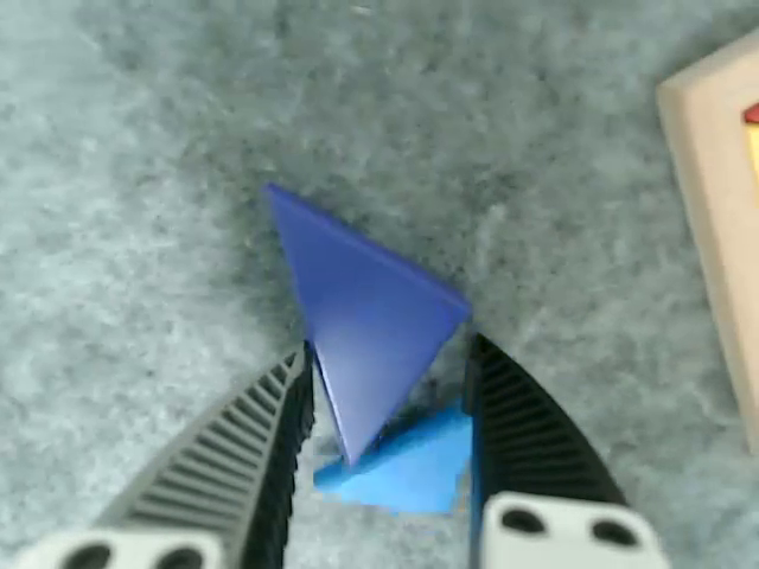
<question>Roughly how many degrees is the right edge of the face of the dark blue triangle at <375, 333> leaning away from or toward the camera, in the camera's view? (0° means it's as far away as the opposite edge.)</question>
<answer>away by 5 degrees</answer>
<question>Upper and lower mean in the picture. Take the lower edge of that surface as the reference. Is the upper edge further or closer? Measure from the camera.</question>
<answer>closer</answer>
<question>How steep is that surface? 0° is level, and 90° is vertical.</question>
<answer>4 degrees</answer>
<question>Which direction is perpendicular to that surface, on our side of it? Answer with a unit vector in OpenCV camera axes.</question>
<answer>(0.08, 0.36, -0.93)</answer>
